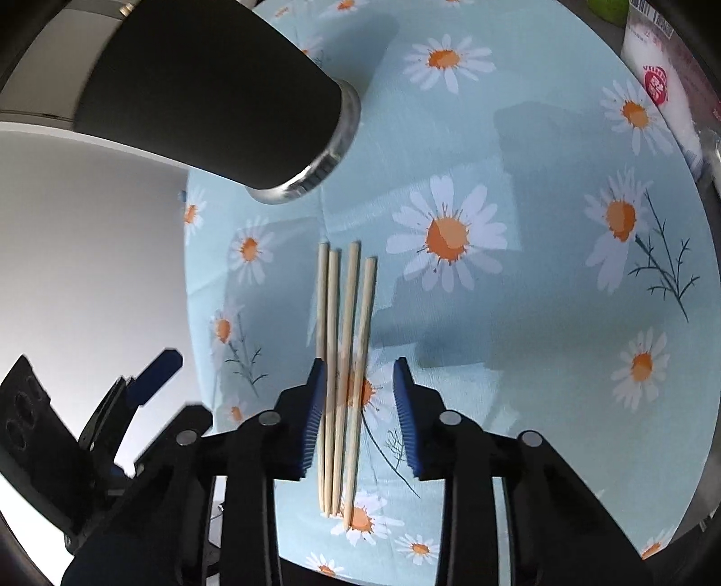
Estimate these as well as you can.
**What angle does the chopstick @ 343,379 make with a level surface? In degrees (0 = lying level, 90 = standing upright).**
0 deg

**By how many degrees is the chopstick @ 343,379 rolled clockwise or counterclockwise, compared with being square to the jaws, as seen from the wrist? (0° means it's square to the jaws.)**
5 deg CW

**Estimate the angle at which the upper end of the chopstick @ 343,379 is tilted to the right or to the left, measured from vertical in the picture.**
4 deg right

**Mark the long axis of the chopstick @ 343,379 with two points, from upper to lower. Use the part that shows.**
354,241 and 334,515

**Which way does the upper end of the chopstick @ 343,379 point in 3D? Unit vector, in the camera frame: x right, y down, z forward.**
(0.08, -1.00, 0.01)

